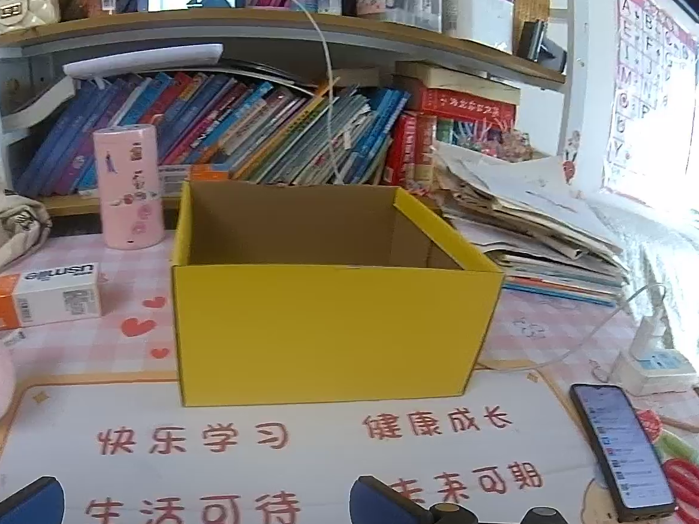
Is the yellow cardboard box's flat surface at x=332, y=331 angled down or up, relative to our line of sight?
Down

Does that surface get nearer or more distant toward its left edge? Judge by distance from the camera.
Nearer

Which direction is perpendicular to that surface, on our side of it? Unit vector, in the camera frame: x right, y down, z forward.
[0.27, 0.44, -0.86]

